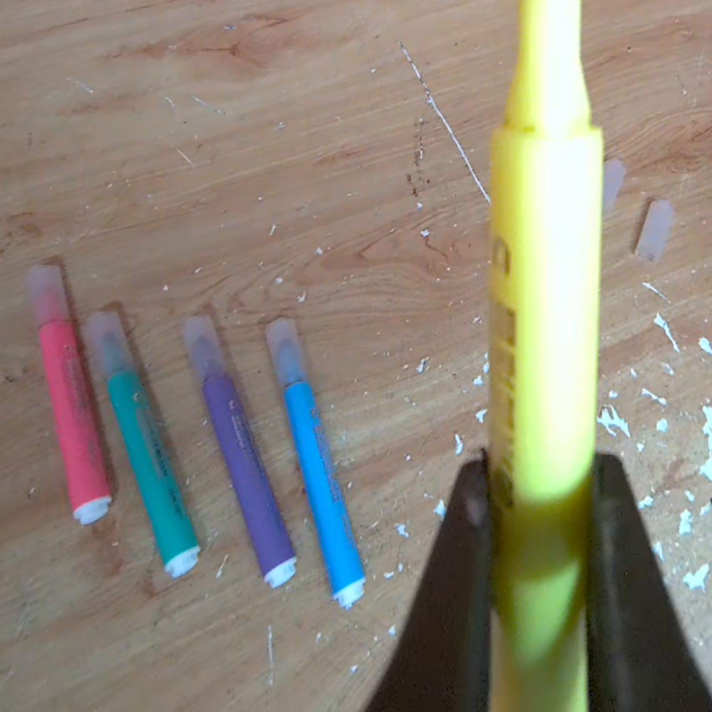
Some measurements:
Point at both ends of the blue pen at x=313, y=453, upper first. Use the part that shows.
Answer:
x=278, y=319 and x=353, y=605
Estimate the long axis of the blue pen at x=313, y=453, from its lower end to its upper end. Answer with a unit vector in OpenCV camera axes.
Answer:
(-0.33, -0.90, 0.28)
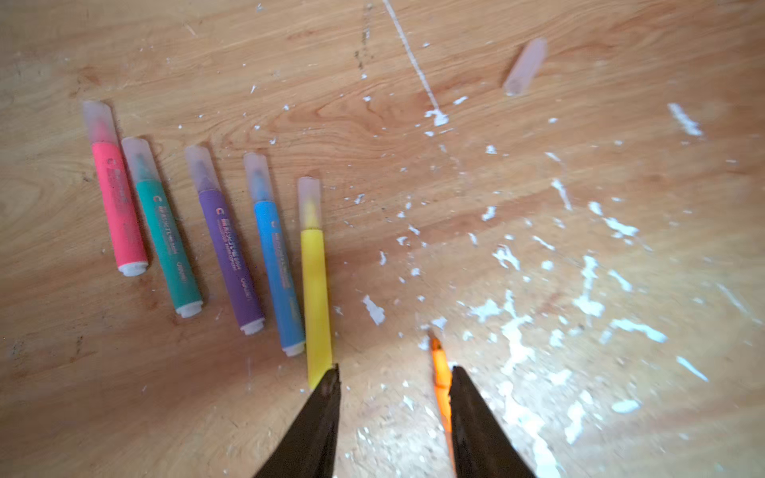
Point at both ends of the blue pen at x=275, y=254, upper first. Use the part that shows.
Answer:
x=254, y=152 and x=296, y=356
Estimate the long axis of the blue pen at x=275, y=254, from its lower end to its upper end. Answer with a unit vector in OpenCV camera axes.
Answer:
(-0.29, -0.94, 0.18)
